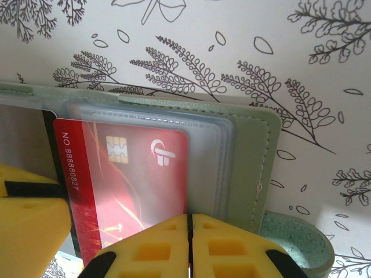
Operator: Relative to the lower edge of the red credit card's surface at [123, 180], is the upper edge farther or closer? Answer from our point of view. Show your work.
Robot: Normal (right, down, forward): (-0.25, 0.35, -0.90)
Result: Closer.
